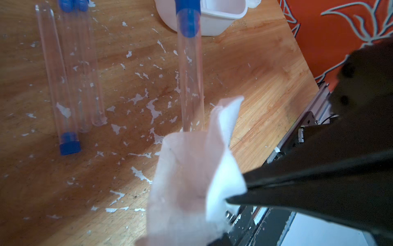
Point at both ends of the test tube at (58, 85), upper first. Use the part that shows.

(42, 1) and (71, 153)

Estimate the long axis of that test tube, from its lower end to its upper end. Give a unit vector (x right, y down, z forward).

(-0.27, -0.96, 0.06)

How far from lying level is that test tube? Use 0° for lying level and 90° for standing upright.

0°

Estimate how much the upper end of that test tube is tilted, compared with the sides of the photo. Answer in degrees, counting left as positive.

11

